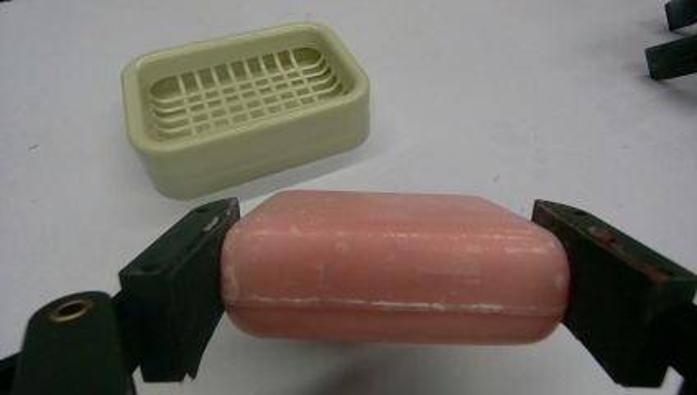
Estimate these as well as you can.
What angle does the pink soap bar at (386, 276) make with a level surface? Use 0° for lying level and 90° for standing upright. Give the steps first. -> Ends: right (569, 282); left (220, 269)
Axis, left to right (right, down, forward): [1.00, 0.03, -0.03]
Up: [0.03, -0.58, -0.81]
Result: 2°
